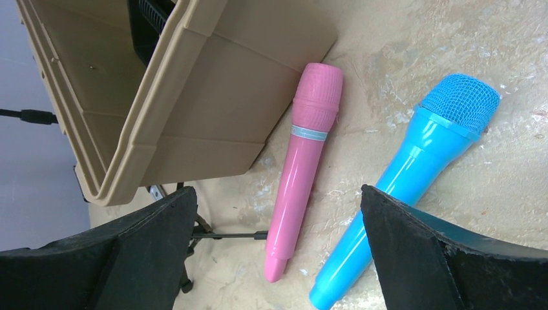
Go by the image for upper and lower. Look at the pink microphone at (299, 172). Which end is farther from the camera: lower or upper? Lower
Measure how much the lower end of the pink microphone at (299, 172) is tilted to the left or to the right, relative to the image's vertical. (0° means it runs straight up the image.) Left by 15°
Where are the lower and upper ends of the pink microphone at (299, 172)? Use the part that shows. (270, 281) and (327, 65)
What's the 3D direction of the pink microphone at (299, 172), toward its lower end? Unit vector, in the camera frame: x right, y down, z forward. x=-0.22, y=0.95, z=0.22
